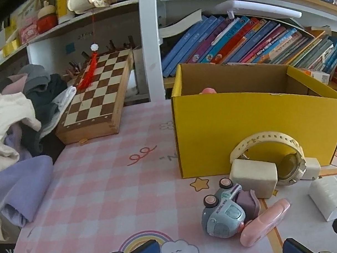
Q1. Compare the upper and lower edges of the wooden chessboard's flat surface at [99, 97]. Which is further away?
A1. Upper

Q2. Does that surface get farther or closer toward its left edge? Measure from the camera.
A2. Farther

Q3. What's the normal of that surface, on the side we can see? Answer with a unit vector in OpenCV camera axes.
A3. (-0.15, -0.60, -0.78)

